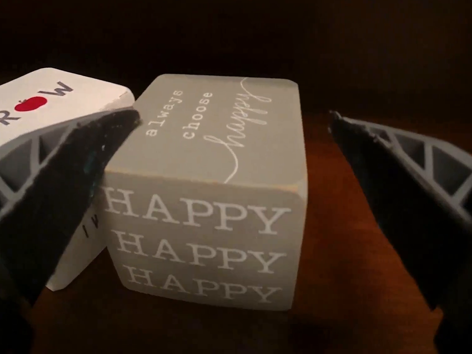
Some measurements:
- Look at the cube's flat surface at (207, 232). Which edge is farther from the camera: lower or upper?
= Lower
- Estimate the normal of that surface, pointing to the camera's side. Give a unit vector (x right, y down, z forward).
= (-0.07, 0.69, -0.72)
